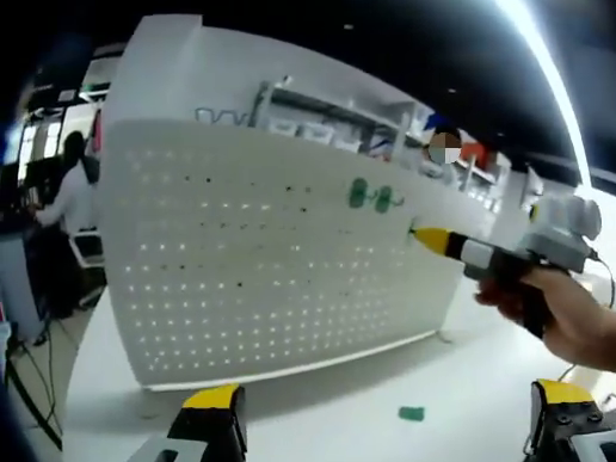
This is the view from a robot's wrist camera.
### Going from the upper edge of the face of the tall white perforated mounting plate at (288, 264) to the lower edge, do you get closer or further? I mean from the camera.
further

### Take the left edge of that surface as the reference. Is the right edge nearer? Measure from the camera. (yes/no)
no

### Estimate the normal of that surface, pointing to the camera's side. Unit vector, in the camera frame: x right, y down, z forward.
x=0.38, y=0.27, z=-0.88

